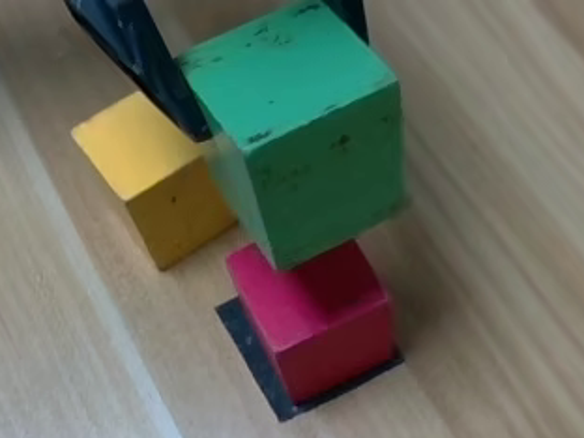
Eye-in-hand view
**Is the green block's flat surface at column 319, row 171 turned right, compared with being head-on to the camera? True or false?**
True.

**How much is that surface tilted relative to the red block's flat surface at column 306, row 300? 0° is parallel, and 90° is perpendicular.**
81°.

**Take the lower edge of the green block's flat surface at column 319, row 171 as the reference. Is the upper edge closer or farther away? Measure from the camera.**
Closer.

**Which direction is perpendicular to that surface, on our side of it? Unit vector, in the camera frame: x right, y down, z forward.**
[0.42, 0.58, -0.70]

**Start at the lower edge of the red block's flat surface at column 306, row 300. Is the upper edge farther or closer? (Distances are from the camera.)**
Farther.

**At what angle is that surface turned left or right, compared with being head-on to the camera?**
8° left.

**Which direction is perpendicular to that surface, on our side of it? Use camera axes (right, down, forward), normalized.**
[-0.12, -0.60, -0.79]

